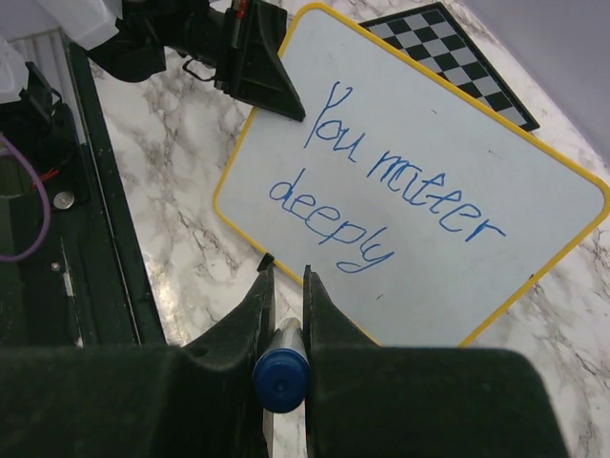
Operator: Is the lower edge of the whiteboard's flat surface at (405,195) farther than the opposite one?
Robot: Yes
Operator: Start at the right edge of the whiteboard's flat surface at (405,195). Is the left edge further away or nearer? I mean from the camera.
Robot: Further away
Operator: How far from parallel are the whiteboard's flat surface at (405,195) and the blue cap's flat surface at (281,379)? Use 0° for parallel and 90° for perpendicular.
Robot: 18°
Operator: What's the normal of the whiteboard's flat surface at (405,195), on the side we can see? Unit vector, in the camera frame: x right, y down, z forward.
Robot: (-0.43, 0.22, -0.88)
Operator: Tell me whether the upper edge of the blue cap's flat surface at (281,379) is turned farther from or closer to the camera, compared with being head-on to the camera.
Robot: Closer
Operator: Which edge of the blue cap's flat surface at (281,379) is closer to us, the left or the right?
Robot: Right
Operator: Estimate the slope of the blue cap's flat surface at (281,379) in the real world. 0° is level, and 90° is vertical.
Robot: 34°
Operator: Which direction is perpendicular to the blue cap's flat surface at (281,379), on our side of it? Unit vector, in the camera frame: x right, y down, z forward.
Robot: (-0.13, 0.16, -0.98)
